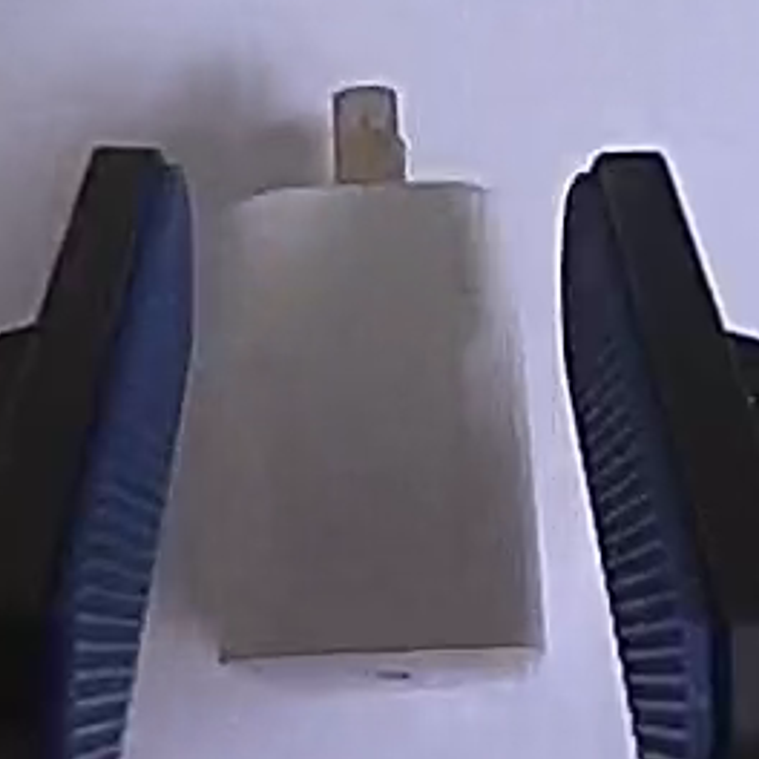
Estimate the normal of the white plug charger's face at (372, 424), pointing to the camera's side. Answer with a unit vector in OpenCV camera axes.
[-0.10, -0.13, -0.99]

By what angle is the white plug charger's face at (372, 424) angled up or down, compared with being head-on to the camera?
6 deg up

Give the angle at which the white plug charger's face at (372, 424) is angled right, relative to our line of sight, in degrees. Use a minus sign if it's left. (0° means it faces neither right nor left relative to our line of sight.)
-6

